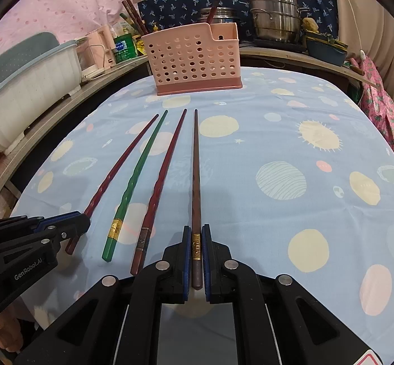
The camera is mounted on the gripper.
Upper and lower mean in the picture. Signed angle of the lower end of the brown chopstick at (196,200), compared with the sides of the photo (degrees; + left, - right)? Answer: 0
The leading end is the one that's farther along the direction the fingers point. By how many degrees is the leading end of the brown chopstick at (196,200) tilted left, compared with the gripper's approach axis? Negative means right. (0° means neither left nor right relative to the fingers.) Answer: 1
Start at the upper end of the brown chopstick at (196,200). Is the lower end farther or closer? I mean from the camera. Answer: closer
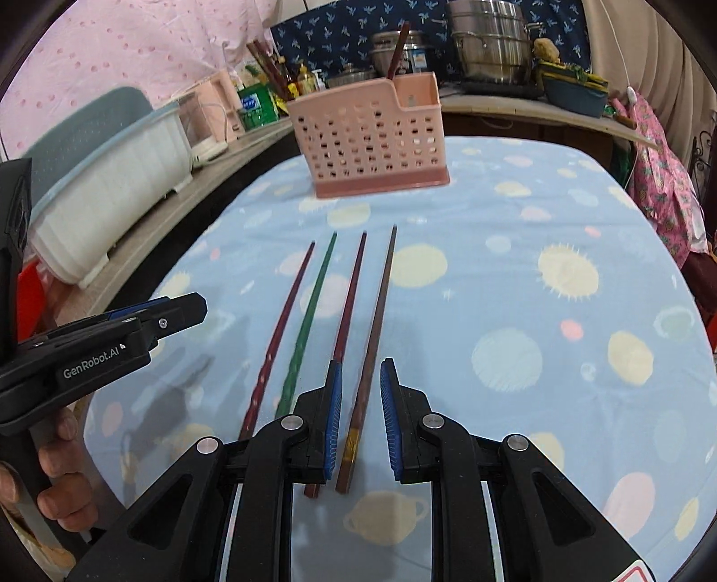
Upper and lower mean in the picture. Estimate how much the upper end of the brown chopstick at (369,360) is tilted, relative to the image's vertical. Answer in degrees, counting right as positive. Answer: 11
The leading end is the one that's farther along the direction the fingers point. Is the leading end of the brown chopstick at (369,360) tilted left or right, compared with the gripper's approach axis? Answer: right
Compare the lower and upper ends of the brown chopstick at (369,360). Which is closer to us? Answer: lower
